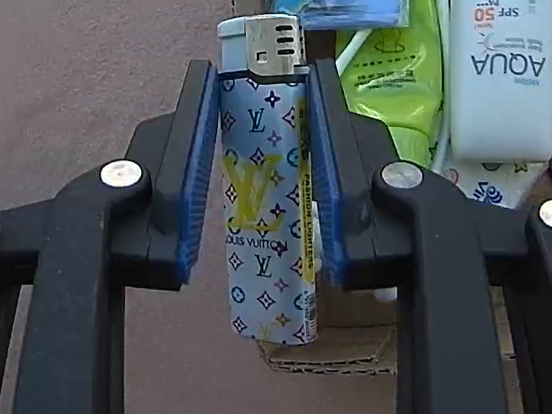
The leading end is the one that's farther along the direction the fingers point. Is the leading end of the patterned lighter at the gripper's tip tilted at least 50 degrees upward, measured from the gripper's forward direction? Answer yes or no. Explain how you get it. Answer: Ends: upper column 260, row 15; lower column 273, row 345
Axis, lower to upper (right, down, forward): (-0.04, -0.97, -0.23)
Fingers: (-0.03, -0.70, 0.72)
Result: yes
